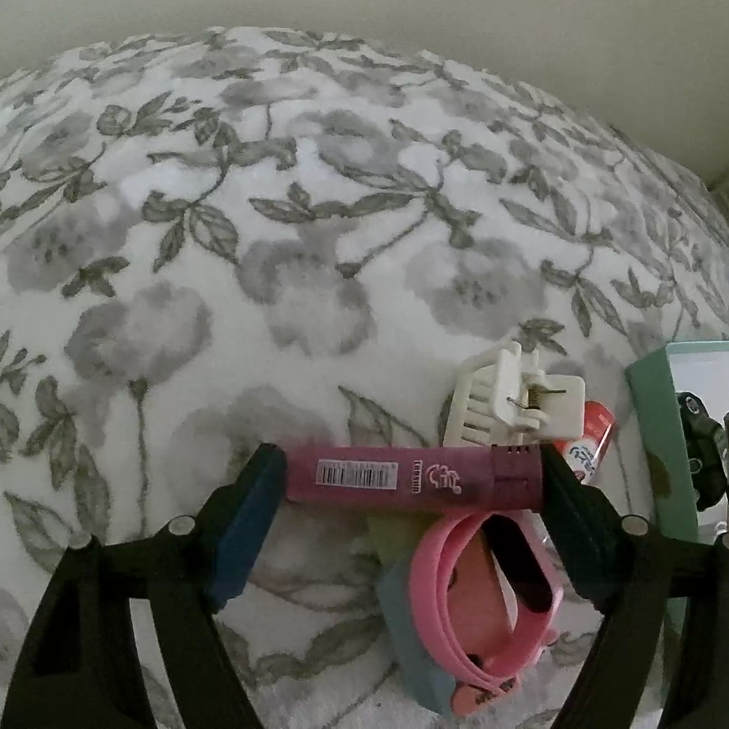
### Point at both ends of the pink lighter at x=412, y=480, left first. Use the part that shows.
x=284, y=473 and x=541, y=477

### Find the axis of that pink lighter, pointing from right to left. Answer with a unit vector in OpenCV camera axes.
[-0.96, 0.04, 0.29]

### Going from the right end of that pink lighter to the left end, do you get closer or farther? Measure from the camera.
Farther.

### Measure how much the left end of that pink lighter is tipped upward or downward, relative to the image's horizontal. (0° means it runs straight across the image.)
1° up.

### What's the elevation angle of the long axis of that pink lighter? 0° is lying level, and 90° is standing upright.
28°.

